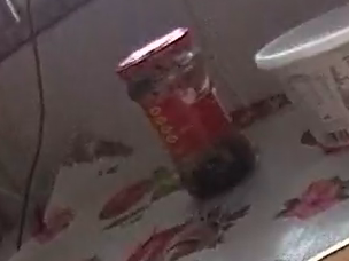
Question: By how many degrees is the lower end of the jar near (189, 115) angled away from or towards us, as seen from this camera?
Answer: away by 12 deg

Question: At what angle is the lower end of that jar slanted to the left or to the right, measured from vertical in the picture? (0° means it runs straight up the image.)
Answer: right by 29 deg

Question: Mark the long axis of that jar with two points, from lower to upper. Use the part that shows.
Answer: (230, 188) and (150, 42)

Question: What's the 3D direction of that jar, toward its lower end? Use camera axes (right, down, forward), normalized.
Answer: [0.50, 0.84, 0.21]

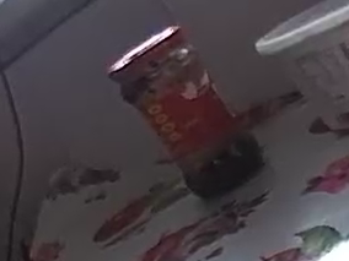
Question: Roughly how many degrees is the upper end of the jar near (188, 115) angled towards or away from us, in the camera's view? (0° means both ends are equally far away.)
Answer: towards by 10 deg

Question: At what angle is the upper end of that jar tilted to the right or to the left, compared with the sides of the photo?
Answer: left by 36 deg

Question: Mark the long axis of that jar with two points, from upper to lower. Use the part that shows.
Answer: (137, 45) and (239, 186)

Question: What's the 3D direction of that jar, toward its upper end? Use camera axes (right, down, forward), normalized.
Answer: [-0.58, -0.79, -0.18]

